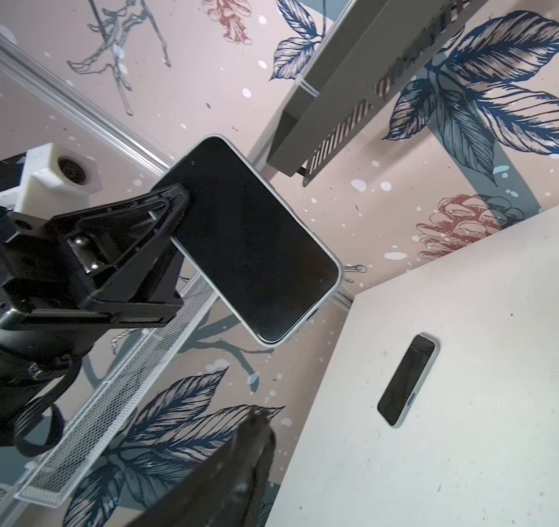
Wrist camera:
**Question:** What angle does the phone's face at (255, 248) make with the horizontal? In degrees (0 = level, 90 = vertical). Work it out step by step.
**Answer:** Normal (right, down, forward): (-0.47, -0.14, -0.87)
Up: (-0.80, -0.58, -0.15)
Result: 54 degrees

